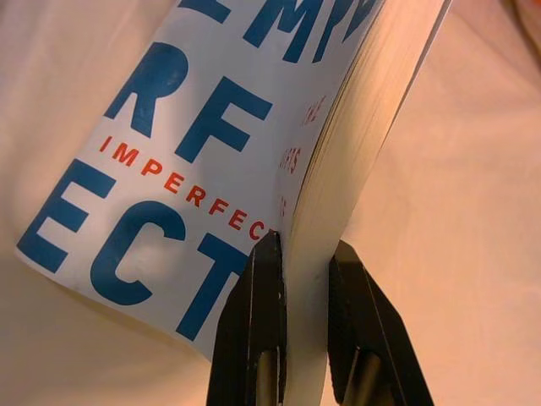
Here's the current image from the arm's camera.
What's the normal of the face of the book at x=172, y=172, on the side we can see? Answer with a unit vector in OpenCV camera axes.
(0.10, -0.15, -0.98)

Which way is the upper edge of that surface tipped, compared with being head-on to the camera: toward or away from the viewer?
Away from the viewer.

